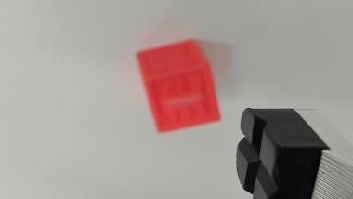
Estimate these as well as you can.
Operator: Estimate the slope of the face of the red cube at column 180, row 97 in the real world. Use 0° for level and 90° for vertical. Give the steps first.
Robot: Normal (right, down, forward): (0.20, 0.45, -0.87)
Up: (0.20, 0.47, -0.86)
Result: 2°
